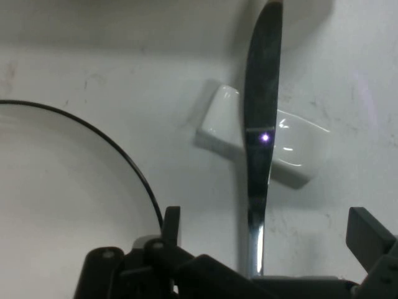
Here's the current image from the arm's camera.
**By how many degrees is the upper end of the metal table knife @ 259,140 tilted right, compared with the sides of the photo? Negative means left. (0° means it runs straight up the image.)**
2

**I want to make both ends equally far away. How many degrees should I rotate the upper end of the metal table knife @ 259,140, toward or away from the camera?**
turn it 4° away from the camera

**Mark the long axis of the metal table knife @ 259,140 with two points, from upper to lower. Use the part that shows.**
265,0 and 254,277

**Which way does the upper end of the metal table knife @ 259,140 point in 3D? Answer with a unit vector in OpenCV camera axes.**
(0.03, -1.00, -0.09)

